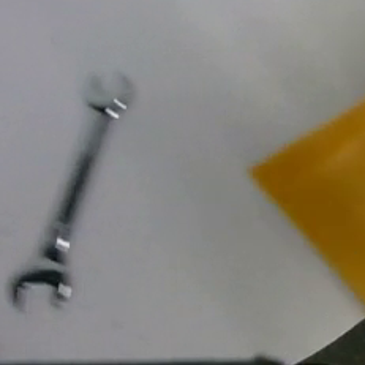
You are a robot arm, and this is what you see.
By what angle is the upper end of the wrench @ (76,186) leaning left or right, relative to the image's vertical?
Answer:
right by 20 degrees
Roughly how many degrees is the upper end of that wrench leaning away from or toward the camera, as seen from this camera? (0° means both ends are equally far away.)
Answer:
away from the camera by 3 degrees
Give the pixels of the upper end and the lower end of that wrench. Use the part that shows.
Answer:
(118,73) and (31,307)
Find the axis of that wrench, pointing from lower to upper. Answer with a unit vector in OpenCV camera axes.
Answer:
x=0.27, y=-0.96, z=0.09
